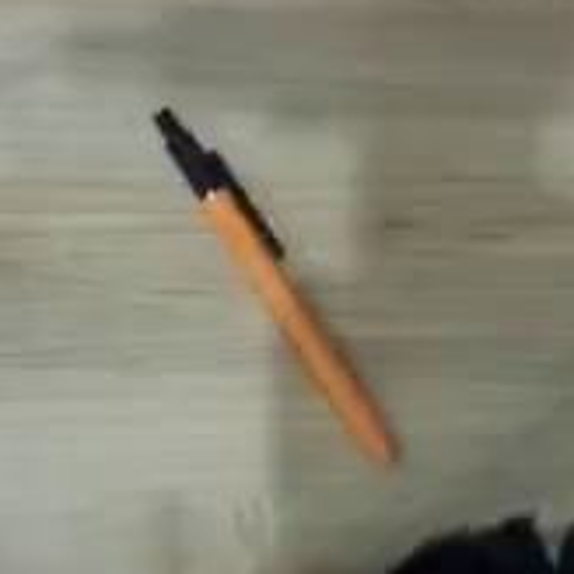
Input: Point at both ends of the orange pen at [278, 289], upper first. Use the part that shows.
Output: [164, 108] and [388, 463]
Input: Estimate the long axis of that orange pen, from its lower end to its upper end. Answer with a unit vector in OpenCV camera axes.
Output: [-0.54, -0.84, -0.02]
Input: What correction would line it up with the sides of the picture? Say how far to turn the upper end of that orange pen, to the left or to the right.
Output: Turn it 32 degrees right.
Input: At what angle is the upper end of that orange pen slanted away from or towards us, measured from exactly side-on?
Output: 1 degree towards.
